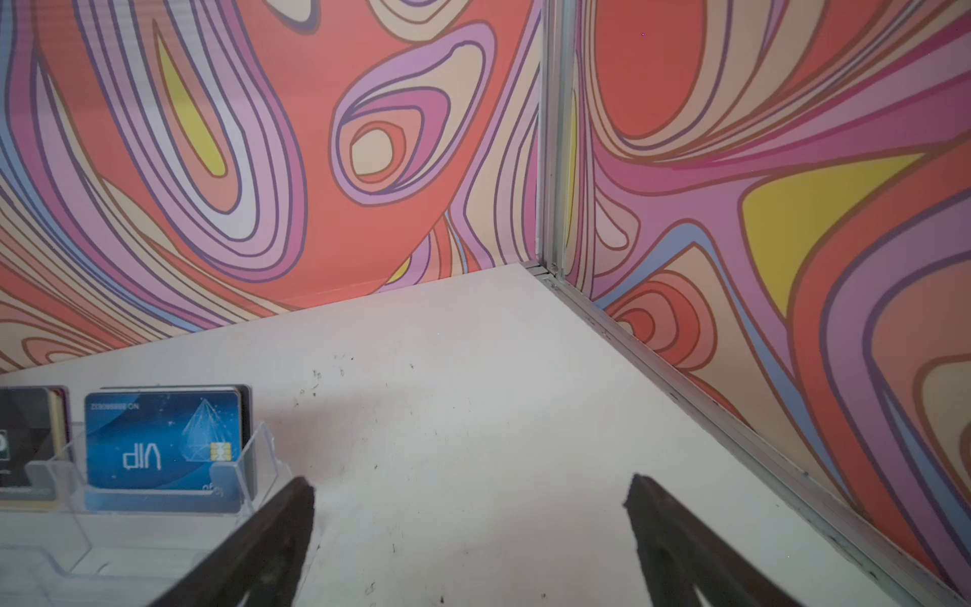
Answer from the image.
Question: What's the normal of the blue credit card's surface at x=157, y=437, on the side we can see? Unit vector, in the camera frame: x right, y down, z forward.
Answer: (-0.04, -0.02, -1.00)

